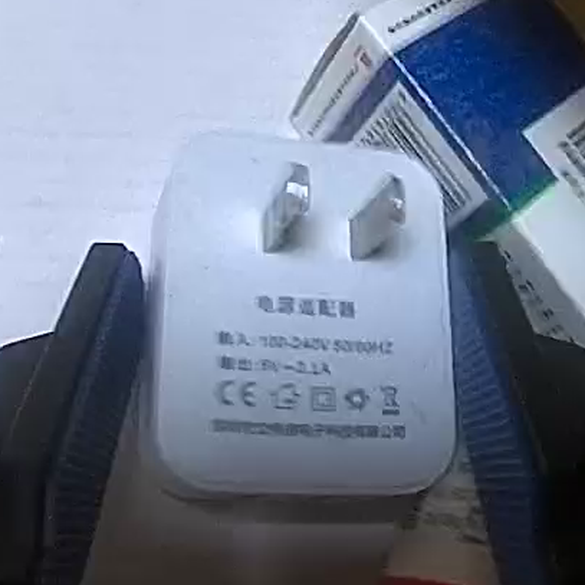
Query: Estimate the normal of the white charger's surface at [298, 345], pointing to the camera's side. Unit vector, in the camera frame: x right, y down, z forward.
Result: (0.21, -0.18, -0.96)
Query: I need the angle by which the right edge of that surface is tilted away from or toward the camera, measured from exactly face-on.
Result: away from the camera by 13°
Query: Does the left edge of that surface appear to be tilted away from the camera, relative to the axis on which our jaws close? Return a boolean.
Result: false
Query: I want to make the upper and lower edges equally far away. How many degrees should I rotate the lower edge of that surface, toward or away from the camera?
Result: turn it away from the camera by 7°
